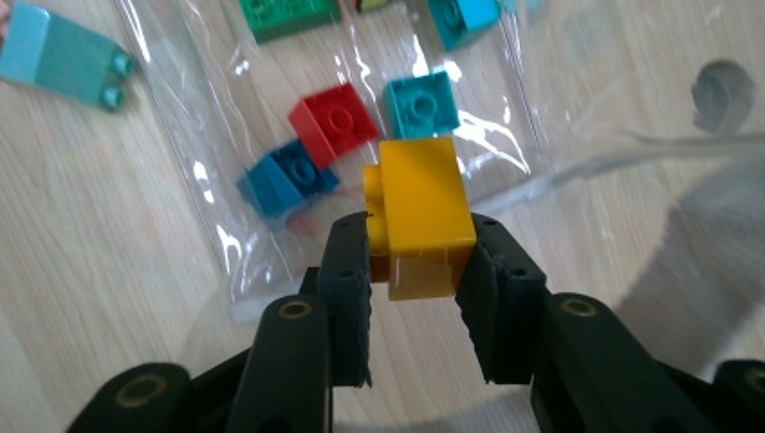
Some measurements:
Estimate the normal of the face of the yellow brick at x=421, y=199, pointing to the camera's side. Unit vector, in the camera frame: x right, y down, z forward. (0.00, -0.48, -0.88)
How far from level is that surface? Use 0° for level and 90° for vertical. 33°
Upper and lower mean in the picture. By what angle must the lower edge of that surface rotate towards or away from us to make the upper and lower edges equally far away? Turn it away from us by 32°
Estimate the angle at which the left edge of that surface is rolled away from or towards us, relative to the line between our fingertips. 0°
